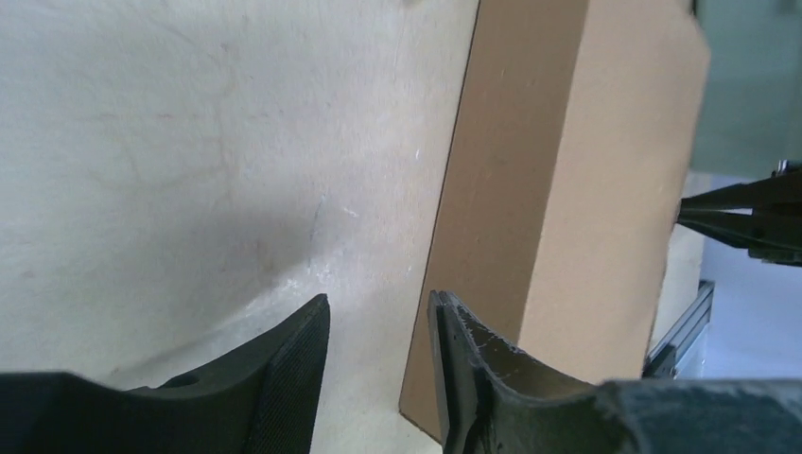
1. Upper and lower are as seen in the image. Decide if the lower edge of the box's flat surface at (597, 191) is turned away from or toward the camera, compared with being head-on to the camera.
away
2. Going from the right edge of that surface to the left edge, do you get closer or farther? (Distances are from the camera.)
closer
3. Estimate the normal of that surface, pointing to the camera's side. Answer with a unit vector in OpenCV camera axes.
(0.65, 0.15, -0.75)
